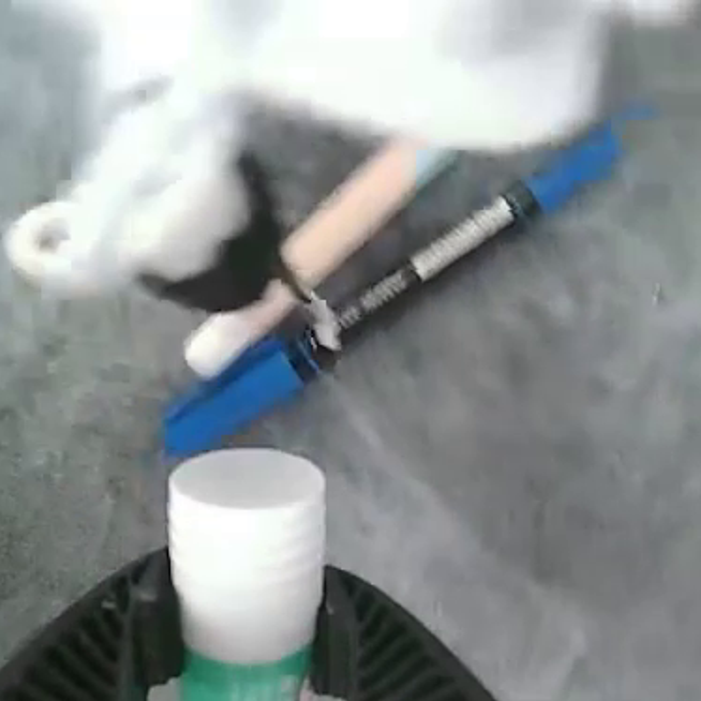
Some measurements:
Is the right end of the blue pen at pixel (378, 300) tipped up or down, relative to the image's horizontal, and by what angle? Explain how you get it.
Ends: right (620, 136); left (162, 446)
Result: up by 34 deg
